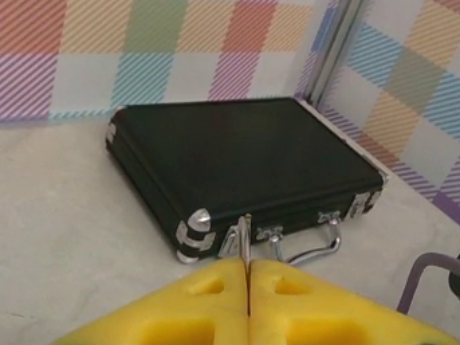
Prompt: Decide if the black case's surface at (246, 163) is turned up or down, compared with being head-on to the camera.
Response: up

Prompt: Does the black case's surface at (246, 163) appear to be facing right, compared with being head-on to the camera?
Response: yes

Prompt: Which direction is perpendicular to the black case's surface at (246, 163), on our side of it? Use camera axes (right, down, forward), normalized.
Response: (0.30, -0.78, -0.55)

